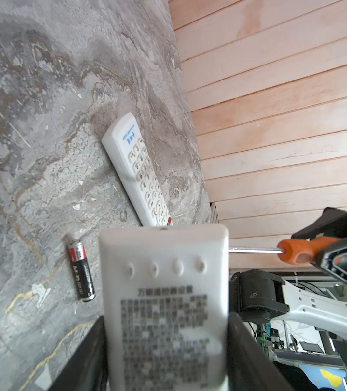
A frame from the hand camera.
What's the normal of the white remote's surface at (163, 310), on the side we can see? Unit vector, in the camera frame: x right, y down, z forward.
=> (0.08, 0.01, -1.00)
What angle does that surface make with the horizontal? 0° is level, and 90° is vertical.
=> 66 deg
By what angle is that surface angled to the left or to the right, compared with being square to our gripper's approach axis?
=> Right by 2 deg
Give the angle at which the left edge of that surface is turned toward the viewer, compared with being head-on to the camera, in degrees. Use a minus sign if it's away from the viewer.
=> 2
